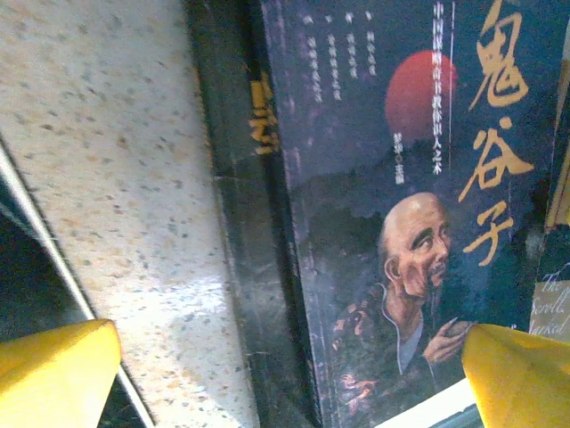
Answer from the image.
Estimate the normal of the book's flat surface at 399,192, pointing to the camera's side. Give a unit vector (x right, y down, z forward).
(0.38, 0.25, -0.89)
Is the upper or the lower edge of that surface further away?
lower
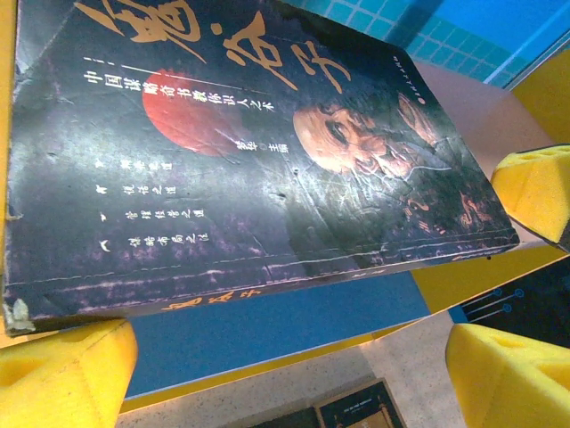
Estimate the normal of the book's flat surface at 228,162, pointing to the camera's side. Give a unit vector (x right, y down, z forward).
(0.47, -0.47, -0.75)
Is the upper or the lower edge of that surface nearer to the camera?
lower
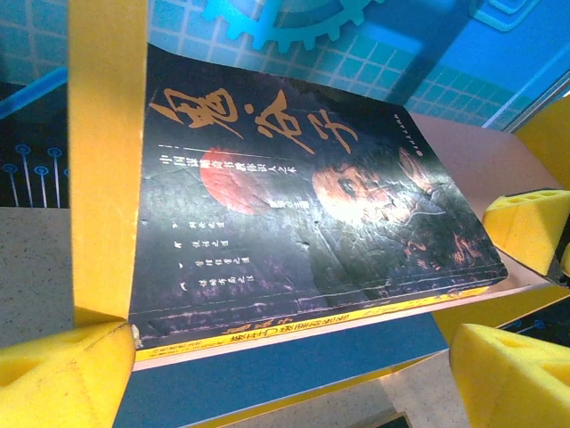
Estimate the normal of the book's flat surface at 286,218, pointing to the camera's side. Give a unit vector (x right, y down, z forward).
(0.39, -0.56, -0.74)
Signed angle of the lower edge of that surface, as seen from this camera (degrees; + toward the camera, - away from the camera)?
36
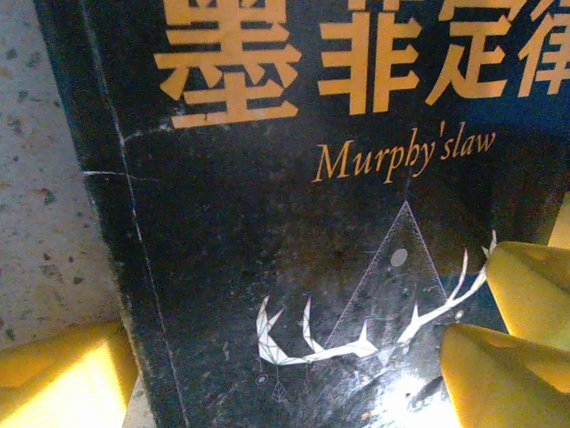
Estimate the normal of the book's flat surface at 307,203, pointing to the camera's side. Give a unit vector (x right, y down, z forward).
(0.39, 0.37, -0.85)
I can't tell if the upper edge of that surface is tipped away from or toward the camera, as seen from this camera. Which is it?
toward
